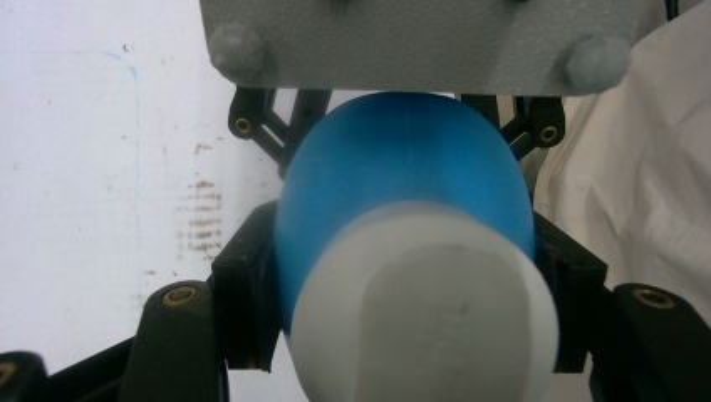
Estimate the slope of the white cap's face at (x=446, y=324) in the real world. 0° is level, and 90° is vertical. 3°
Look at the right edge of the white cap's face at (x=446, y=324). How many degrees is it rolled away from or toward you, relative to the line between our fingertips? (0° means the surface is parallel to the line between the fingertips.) 1° away from me
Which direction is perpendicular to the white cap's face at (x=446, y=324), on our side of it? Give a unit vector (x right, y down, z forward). x=0.02, y=0.06, z=-1.00
